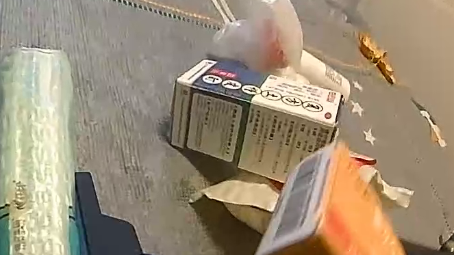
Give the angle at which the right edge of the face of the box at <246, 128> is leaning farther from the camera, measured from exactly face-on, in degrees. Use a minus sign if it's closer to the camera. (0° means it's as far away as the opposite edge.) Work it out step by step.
Normal (right, down, forward): [-0.05, 0.53, -0.85]
Result: -1
